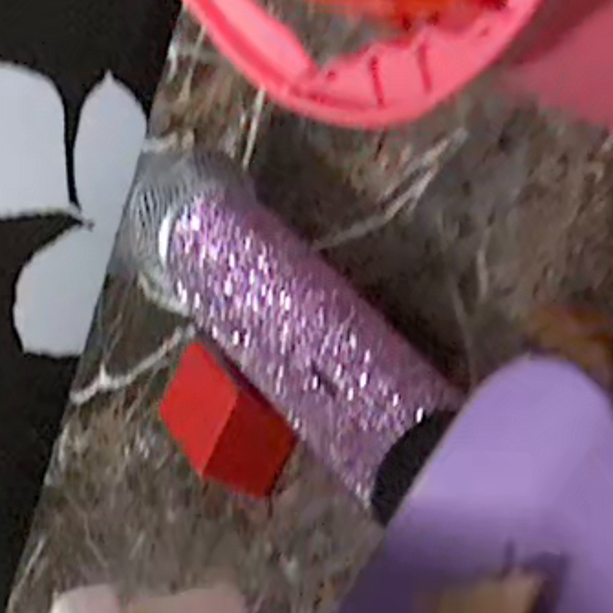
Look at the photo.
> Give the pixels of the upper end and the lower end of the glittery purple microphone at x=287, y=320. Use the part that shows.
x=139, y=165 and x=430, y=471
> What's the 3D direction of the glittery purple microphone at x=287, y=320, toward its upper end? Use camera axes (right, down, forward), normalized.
[-0.38, -0.34, 0.86]
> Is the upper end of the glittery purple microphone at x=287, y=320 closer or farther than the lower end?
farther
